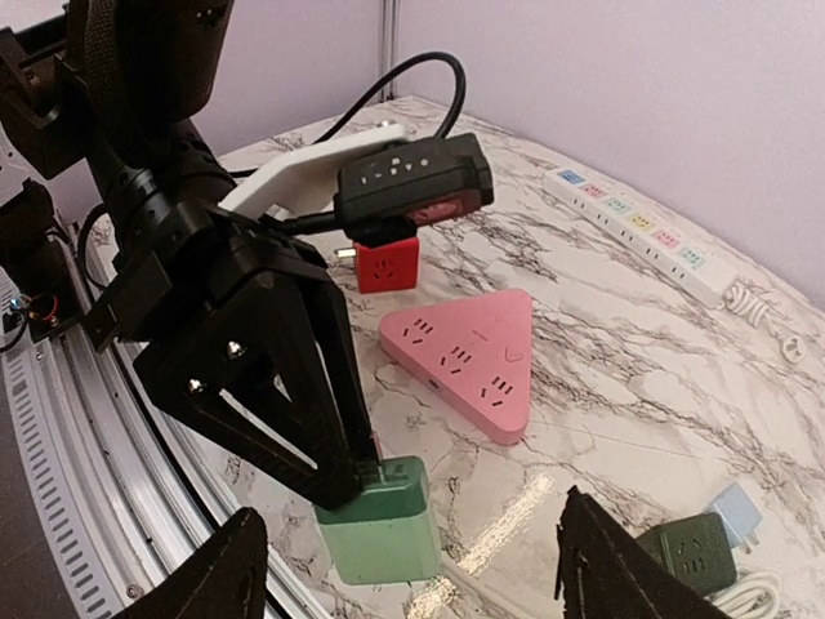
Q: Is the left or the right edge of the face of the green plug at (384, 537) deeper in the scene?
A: left
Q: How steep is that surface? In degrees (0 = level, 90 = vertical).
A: 54°
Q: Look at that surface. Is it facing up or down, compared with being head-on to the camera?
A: down
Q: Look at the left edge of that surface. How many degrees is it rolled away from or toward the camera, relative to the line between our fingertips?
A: away by 7°
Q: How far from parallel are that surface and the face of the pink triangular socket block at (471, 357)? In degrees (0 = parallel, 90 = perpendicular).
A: 46°
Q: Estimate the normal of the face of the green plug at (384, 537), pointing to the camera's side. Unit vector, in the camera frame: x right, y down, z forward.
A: [-0.09, 0.15, -0.98]
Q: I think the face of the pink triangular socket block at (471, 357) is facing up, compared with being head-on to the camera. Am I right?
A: yes
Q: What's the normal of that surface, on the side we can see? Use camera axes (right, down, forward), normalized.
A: [-0.08, -0.61, -0.79]
